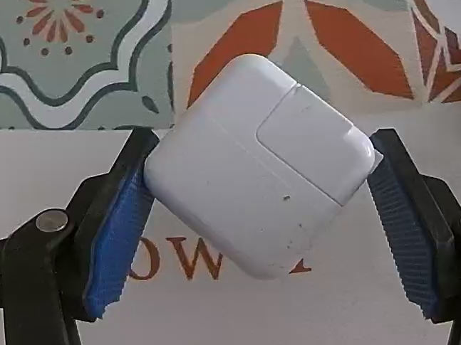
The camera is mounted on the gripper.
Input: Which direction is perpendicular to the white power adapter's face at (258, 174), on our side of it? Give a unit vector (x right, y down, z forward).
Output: [-0.07, 0.03, -1.00]
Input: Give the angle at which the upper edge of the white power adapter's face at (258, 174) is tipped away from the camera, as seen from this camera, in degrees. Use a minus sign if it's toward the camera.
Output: -2
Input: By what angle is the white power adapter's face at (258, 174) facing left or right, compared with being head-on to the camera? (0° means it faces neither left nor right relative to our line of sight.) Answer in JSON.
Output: {"direction": "left", "degrees": 1}
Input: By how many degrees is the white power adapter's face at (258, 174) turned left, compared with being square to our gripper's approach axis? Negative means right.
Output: 1
